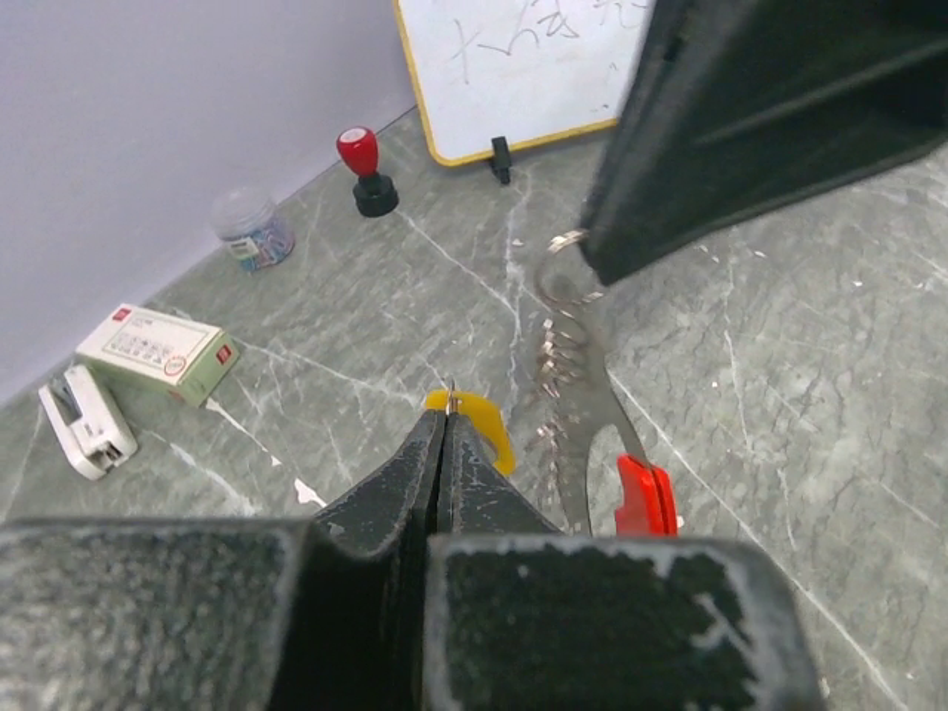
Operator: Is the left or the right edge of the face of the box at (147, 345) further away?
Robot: The left edge
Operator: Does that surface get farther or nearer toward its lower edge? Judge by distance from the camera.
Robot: Nearer
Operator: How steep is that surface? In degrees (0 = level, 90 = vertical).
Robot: 3 degrees
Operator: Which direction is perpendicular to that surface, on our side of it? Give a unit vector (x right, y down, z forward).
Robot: [-0.14, -0.60, -0.79]
